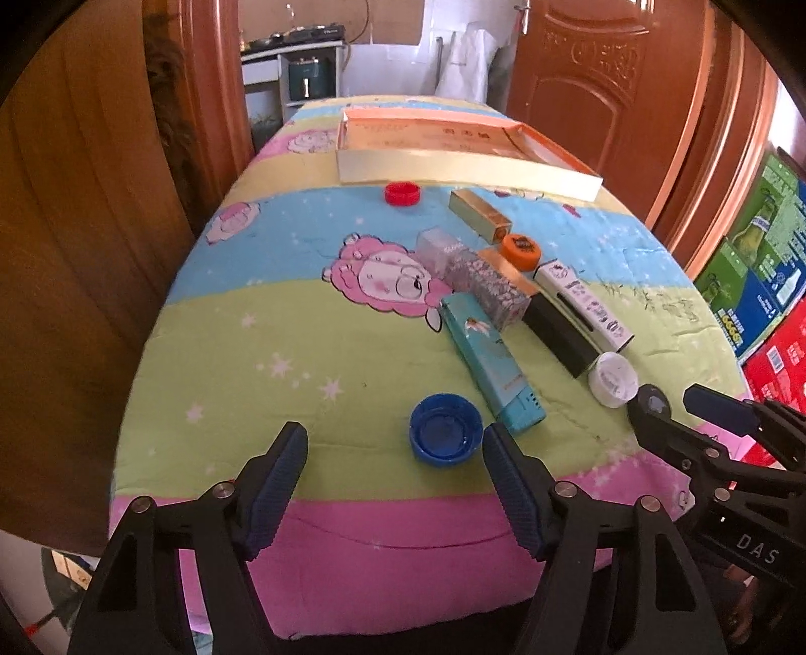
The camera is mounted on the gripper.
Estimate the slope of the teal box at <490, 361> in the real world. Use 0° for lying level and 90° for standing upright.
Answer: 0 degrees.
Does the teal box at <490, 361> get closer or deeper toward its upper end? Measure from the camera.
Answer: Deeper.
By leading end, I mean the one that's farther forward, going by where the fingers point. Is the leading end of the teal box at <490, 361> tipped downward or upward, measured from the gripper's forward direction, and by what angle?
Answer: Upward by 39 degrees.
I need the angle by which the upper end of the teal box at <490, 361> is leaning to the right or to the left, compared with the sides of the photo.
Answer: To the left by 29 degrees.
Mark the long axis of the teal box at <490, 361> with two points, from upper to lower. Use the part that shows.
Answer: <452, 294> and <526, 430>
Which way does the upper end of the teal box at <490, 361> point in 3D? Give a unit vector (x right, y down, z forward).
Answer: x=-0.32, y=-0.75, z=0.59
